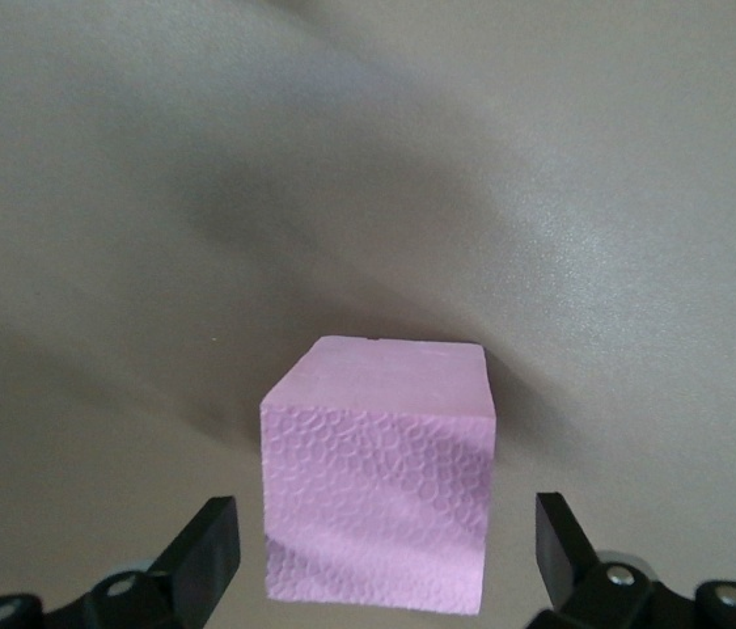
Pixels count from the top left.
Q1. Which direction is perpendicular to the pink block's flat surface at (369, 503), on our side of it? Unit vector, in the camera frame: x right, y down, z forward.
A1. (-0.16, 0.18, -0.97)

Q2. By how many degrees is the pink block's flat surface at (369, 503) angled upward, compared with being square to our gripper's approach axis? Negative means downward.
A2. -4

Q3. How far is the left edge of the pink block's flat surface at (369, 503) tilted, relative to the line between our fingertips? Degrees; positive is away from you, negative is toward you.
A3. 4

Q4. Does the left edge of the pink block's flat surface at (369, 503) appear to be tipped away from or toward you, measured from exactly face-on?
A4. Away.

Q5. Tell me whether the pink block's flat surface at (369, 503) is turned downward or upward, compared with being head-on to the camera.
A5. Down.

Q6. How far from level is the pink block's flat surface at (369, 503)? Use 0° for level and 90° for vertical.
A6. 1°.

